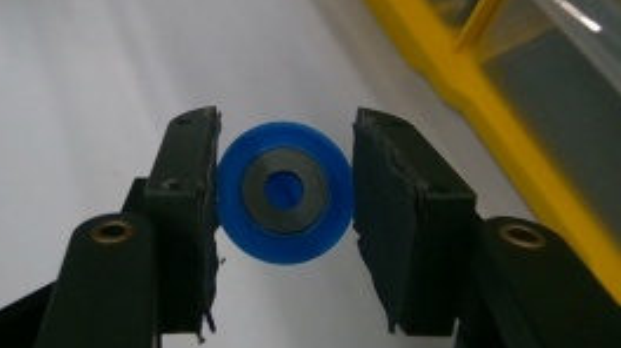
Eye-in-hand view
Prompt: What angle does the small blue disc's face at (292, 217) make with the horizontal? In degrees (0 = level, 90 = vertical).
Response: 17°.

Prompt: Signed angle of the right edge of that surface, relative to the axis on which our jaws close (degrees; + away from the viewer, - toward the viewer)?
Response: -6

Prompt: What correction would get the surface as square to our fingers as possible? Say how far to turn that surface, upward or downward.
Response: Turn it 27° downward.

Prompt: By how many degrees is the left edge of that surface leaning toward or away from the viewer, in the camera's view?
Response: 1° toward the viewer.

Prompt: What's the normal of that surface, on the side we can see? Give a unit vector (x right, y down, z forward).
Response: x=0.04, y=-0.03, z=-1.00

